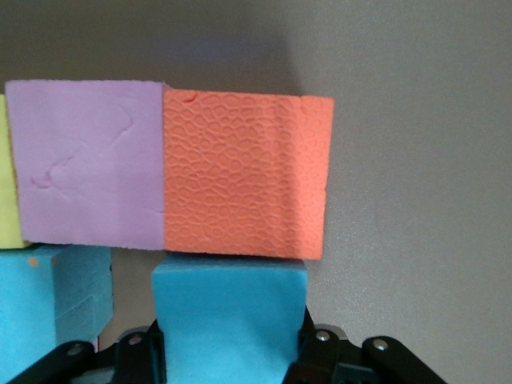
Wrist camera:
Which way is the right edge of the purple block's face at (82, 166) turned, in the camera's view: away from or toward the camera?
Toward the camera.
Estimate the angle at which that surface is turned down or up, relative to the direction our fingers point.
2 degrees down.
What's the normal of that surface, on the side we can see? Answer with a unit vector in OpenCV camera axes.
(-0.09, 0.14, -0.99)
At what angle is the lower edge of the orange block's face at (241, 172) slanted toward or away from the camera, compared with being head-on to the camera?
5 degrees away from the camera.
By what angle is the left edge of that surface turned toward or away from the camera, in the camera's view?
8 degrees away from the camera.
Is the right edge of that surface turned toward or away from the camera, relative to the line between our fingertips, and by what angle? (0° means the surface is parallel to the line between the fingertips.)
5 degrees toward the camera.
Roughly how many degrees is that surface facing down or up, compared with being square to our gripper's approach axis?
2 degrees down.
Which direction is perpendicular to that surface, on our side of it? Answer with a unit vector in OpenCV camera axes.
(-0.09, 0.14, -0.99)
